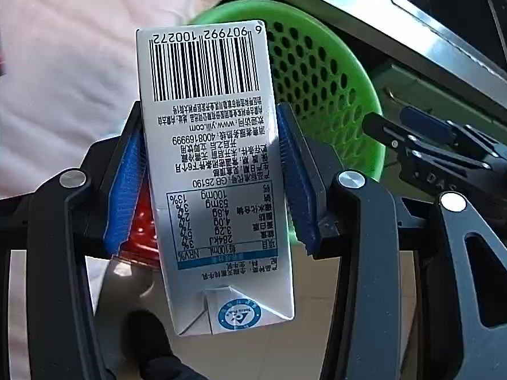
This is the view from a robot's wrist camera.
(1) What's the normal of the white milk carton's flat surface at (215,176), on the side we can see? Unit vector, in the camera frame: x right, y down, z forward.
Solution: (0.20, 0.16, -0.97)
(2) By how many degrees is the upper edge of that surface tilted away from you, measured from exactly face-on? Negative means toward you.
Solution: -7
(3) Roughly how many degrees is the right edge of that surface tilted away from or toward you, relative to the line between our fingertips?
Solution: 4 degrees away
